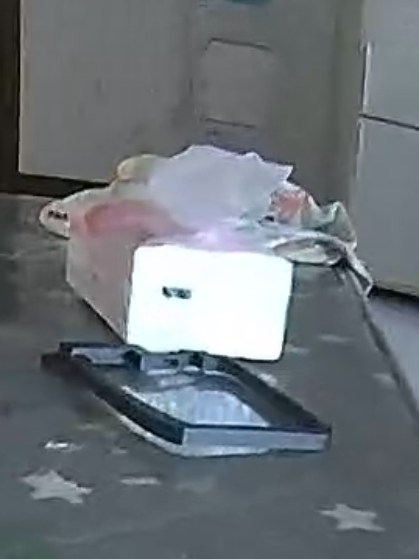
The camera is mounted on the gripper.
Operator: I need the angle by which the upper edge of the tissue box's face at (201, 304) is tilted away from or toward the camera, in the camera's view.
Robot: toward by 7 degrees
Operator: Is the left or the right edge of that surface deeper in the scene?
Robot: right
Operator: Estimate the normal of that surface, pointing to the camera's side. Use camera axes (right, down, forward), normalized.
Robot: x=0.33, y=0.09, z=-0.94
